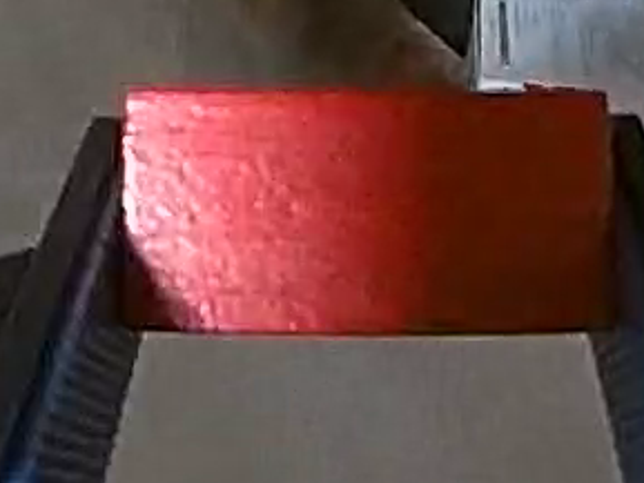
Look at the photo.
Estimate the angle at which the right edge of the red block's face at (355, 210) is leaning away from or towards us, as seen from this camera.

2° towards us.

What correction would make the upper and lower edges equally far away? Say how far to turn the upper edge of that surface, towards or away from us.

Turn it 4° away from us.

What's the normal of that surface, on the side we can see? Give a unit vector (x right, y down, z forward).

(-0.05, 0.10, -0.99)

